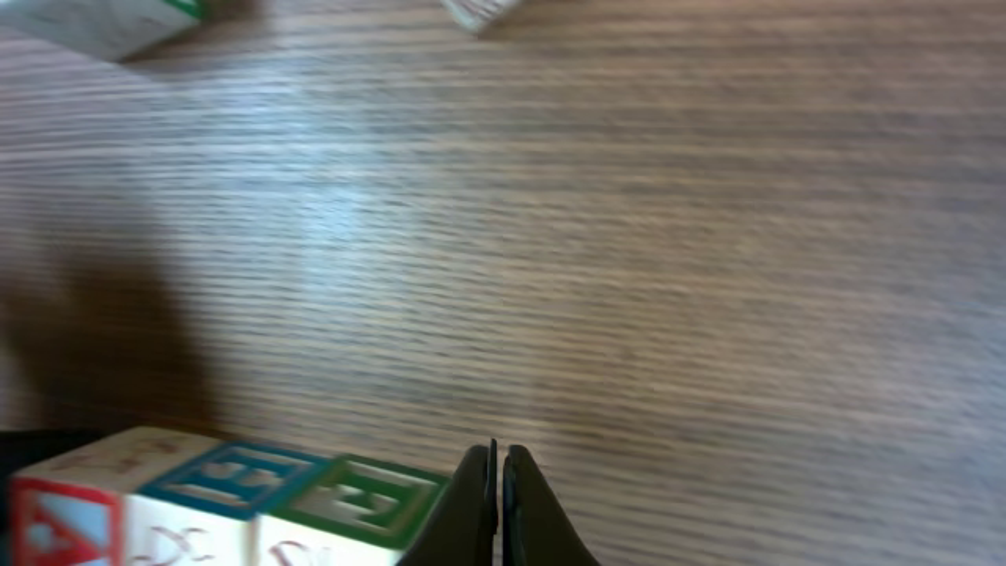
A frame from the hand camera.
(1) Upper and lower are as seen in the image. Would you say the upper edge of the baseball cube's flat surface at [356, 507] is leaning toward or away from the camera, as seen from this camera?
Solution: away
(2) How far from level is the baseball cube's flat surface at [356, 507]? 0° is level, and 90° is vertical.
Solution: 90 degrees
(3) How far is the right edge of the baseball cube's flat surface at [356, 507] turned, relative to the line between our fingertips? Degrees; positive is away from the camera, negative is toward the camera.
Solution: 5
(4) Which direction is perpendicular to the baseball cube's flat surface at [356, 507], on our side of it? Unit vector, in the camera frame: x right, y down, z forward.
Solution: x=0.09, y=-0.99, z=-0.08
